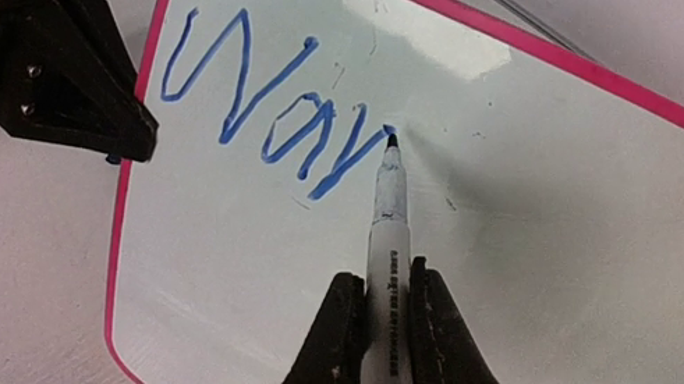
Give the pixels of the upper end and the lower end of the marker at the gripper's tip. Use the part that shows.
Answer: (393, 134) and (383, 383)
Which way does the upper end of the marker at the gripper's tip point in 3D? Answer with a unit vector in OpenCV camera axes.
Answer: [0.11, -0.56, 0.82]
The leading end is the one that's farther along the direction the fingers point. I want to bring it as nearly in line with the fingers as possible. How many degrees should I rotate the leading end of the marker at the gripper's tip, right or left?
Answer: Turn it 2° left.
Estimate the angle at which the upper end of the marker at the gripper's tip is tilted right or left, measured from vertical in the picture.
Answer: 2° right.
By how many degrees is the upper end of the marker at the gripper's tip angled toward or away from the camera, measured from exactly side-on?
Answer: 52° away.
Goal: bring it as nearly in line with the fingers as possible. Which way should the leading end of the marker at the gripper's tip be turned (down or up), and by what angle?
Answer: Turn it 9° up.
